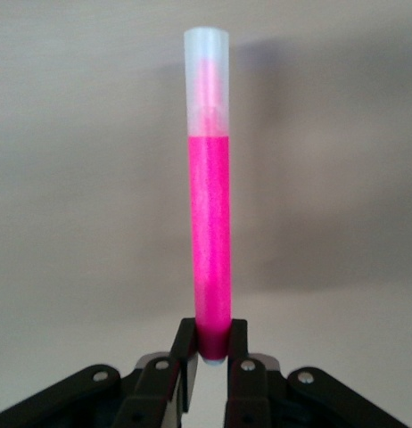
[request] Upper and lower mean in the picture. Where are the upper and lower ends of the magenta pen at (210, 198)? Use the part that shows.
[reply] (206, 27) and (214, 360)
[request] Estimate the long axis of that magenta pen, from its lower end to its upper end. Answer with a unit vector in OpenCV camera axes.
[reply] (-0.03, -0.97, -0.23)
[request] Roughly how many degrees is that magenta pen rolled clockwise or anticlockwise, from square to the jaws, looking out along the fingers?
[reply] 0 degrees
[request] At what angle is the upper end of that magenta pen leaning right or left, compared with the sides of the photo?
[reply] 2 degrees left
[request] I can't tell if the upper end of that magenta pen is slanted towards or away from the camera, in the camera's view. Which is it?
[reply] towards
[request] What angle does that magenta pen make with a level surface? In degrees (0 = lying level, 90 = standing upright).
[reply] 12 degrees
